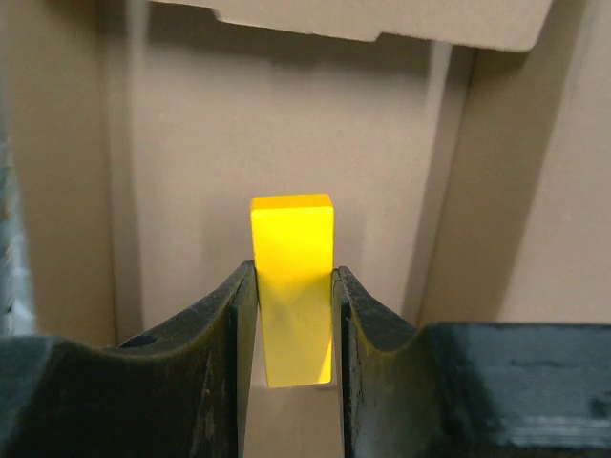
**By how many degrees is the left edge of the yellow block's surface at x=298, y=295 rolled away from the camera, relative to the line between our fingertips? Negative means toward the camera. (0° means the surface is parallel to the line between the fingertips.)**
-6

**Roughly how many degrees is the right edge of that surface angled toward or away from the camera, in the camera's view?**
4° away.

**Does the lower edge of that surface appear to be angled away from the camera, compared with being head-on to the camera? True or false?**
True.

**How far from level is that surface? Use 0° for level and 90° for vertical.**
12°.

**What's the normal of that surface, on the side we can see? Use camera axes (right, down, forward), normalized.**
(0.08, 0.44, -0.89)

